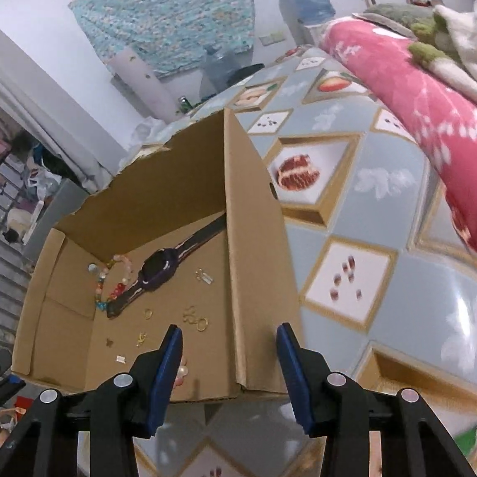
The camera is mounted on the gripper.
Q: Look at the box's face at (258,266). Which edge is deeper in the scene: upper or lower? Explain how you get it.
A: Normal (right, down, forward): [0.87, -0.33, -0.36]
Result: upper
